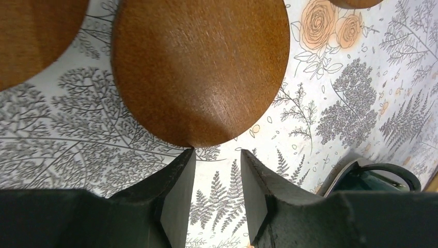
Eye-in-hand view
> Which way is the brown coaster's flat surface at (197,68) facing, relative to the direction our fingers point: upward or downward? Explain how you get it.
Normal (right, down, forward): (0.46, 0.41, -0.79)
Fingers: (0.00, -0.76, 0.65)
Result: Up
